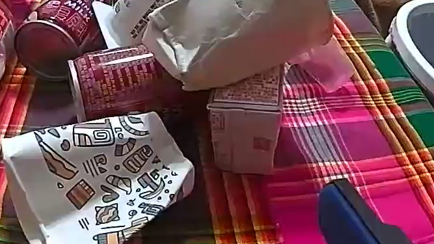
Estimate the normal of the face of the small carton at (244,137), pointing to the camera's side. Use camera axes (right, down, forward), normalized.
(-0.18, 0.70, -0.69)
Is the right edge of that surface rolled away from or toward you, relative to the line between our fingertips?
Toward me.
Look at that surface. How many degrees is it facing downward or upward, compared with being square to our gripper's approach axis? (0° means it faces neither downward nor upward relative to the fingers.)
24 degrees downward.
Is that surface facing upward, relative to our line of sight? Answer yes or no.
No.
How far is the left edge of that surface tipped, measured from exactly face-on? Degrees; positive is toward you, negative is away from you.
-11
